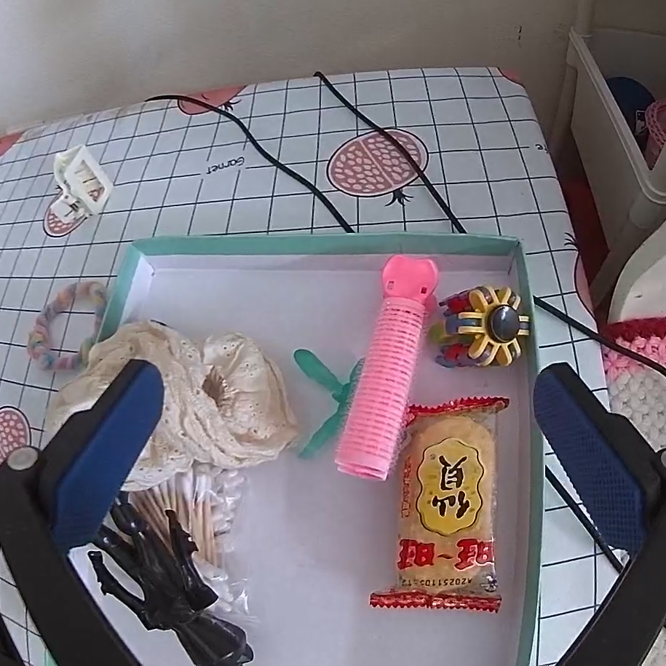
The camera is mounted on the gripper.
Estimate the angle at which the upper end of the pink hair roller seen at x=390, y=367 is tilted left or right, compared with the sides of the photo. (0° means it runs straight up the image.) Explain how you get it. Ends: upper x=416, y=256; lower x=360, y=477
Result: right by 14 degrees
